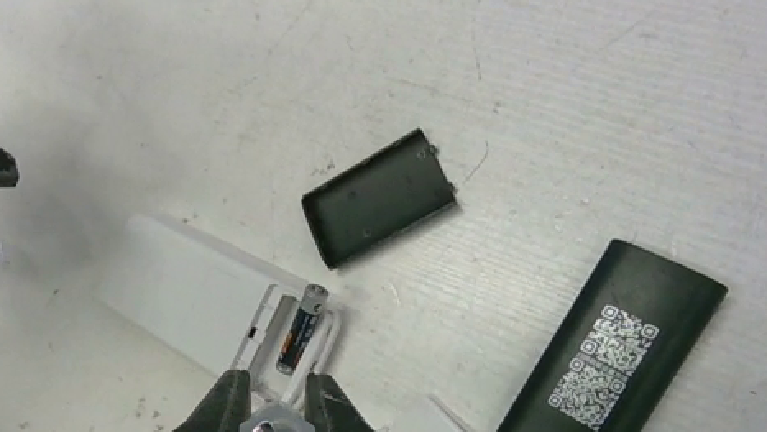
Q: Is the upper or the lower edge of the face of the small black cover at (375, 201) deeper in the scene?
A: the upper edge
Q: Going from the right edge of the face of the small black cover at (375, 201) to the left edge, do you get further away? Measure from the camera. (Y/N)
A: Y
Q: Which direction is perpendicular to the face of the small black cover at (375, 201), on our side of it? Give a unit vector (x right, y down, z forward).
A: x=-0.33, y=-0.35, z=-0.88
